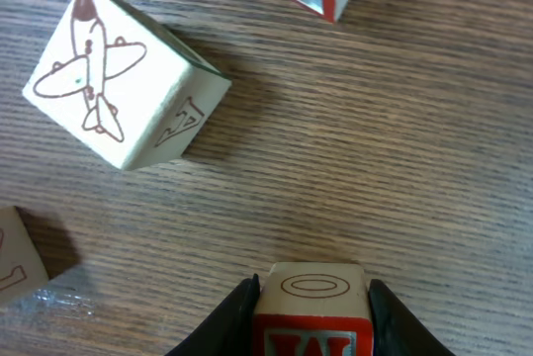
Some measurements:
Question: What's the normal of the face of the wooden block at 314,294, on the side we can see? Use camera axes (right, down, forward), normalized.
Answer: (0.00, -0.99, -0.11)

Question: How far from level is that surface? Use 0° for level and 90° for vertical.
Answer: 87°.

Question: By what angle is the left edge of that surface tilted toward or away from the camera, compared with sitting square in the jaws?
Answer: 1° toward.

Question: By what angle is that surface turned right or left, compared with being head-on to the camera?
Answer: 2° right.

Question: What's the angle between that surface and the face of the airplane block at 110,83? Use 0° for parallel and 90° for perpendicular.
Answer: 86°.

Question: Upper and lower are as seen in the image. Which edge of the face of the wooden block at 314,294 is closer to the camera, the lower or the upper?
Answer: Lower.

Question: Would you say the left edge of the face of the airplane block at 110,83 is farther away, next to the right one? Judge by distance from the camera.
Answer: Yes.

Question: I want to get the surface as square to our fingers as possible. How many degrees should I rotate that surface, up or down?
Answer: Turn it 15° down.

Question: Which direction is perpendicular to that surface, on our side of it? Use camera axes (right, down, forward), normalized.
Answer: (-0.20, 0.17, -0.96)

